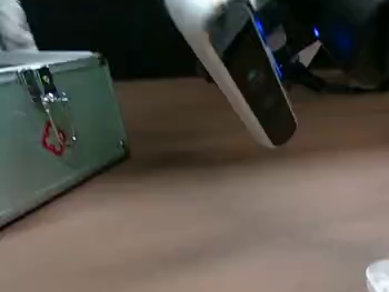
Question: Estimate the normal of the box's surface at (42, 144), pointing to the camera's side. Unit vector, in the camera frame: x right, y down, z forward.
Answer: [0.91, 0.00, -0.41]

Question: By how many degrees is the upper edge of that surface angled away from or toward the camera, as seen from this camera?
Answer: Away by 2°

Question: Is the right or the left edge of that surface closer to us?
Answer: Left

